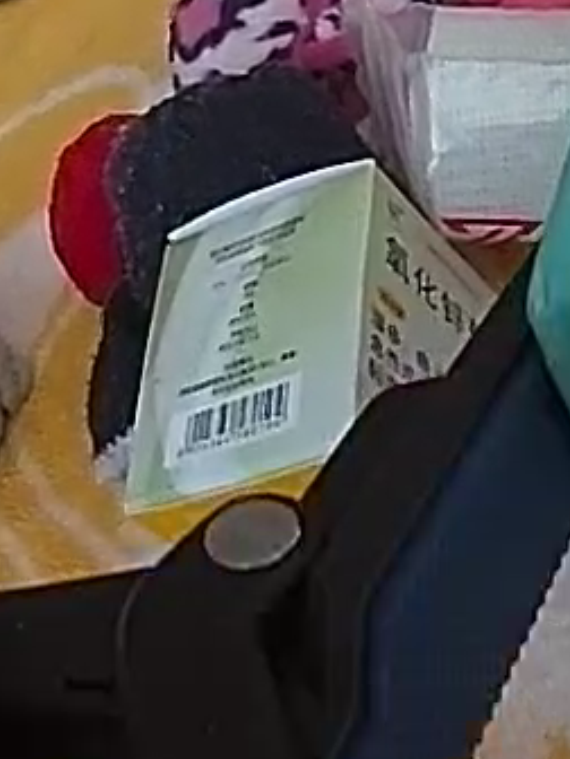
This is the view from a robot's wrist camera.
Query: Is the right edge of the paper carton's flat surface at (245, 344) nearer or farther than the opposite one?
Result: Nearer
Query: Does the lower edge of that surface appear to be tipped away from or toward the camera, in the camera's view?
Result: Toward
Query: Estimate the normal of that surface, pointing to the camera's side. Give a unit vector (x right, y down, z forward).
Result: x=-0.63, y=-0.50, z=-0.59
